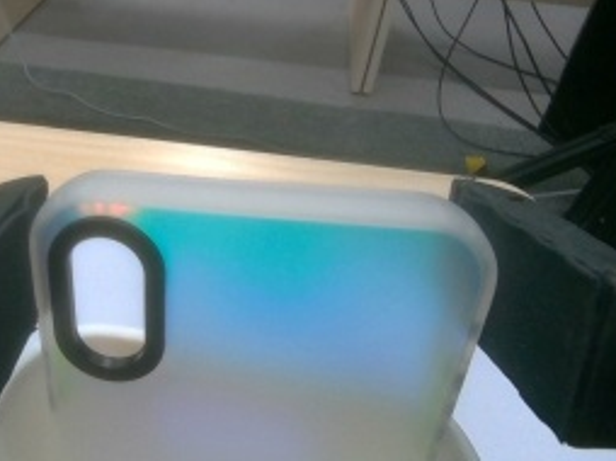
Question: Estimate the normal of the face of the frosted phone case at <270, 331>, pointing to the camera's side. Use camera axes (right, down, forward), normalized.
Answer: x=0.13, y=0.46, z=-0.88

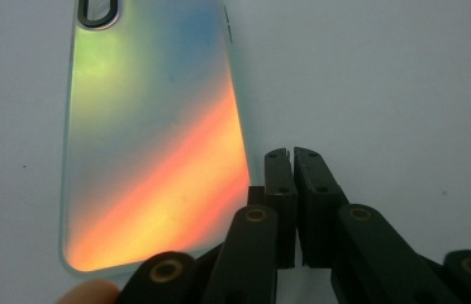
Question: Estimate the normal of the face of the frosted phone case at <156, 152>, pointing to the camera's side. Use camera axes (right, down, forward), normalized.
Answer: x=-0.14, y=-0.39, z=-0.91

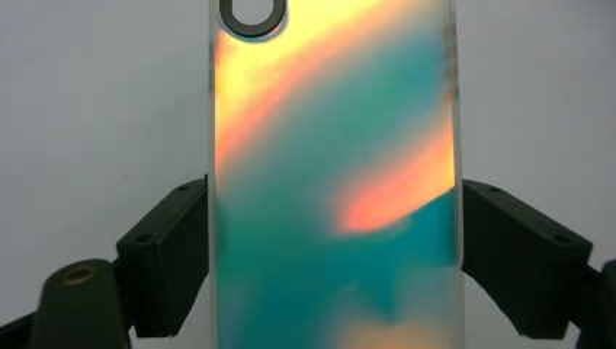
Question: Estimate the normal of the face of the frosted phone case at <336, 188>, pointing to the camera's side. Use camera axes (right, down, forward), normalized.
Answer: x=0.05, y=-0.03, z=-1.00

